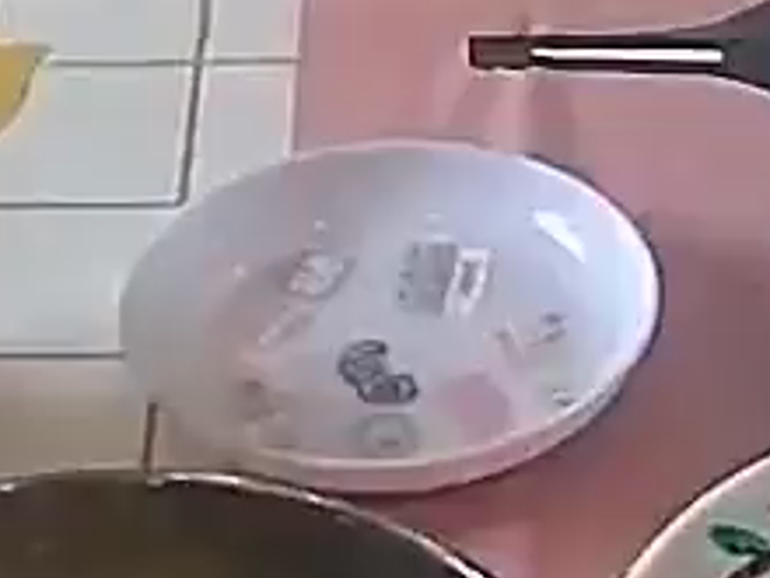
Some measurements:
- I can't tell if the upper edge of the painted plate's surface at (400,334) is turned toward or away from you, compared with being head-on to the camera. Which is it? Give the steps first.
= Normal (right, down, forward): [-0.05, -0.79, -0.60]
Result: Away from me
